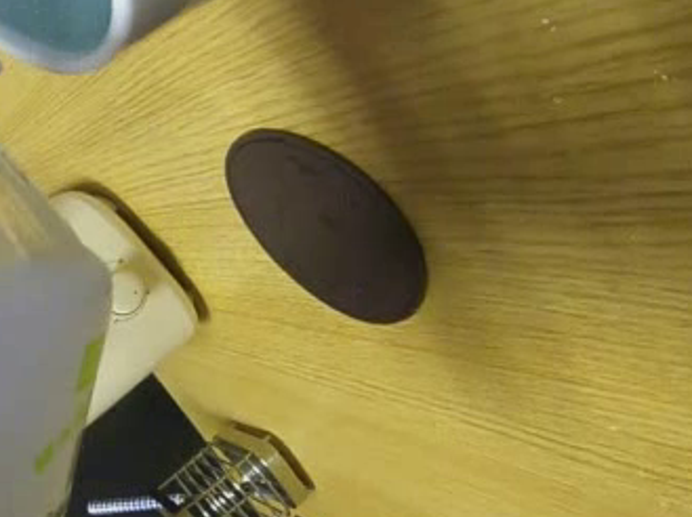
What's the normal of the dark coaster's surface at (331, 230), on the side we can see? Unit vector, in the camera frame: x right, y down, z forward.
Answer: x=-0.51, y=0.63, z=-0.59
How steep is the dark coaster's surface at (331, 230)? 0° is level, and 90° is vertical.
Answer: 1 degree
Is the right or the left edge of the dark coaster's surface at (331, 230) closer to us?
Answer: the right edge
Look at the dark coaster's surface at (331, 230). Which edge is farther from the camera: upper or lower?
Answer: the lower edge
